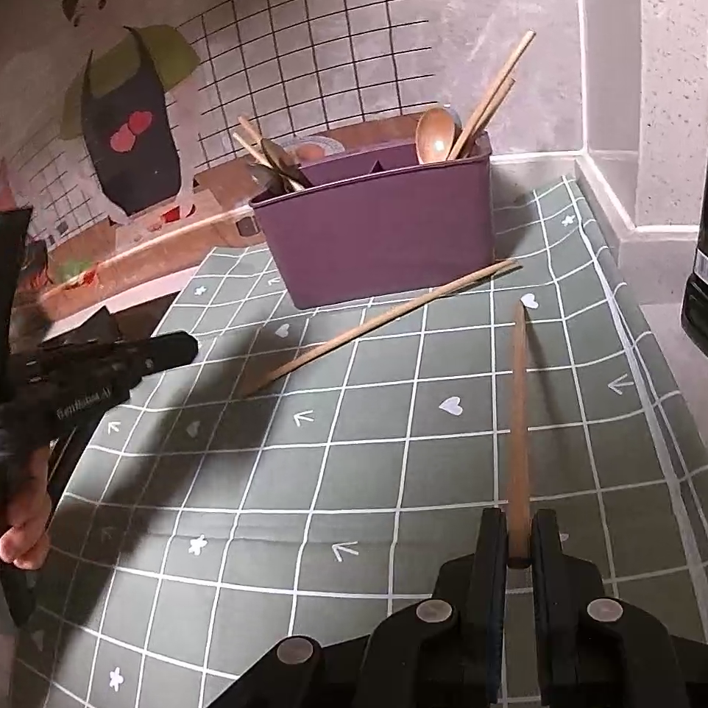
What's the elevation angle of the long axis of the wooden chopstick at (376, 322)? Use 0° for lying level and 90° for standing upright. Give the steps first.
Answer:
Ends: right (518, 259); left (239, 395)
Axis, left to right (right, down, forward): (0.90, -0.44, 0.05)
Up: (-0.31, -0.75, -0.59)
Result: 1 degree
